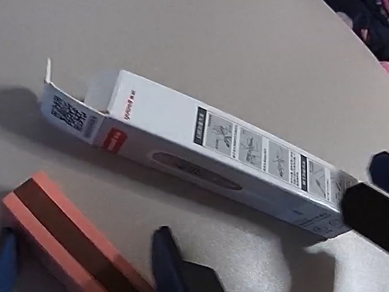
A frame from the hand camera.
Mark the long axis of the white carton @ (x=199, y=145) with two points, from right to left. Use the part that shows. (x=353, y=215) and (x=38, y=83)
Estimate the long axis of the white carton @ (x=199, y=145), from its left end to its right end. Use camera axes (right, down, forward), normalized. x=0.89, y=0.36, z=0.29
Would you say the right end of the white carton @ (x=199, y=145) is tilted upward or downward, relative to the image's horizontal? Down
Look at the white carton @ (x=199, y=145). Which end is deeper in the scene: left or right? The right end
